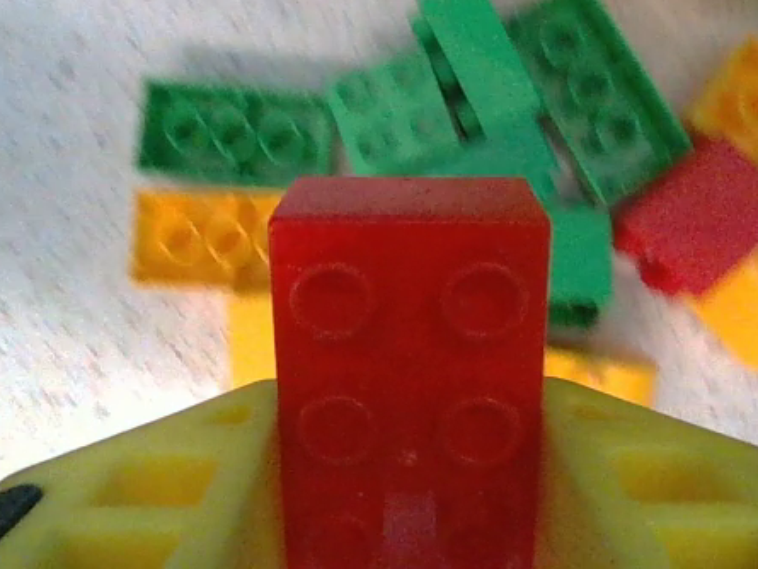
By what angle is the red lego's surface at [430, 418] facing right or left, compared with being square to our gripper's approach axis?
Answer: 0 deg
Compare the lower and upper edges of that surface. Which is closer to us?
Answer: the upper edge
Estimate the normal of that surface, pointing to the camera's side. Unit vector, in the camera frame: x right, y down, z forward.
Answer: [-0.04, 0.37, -0.93]
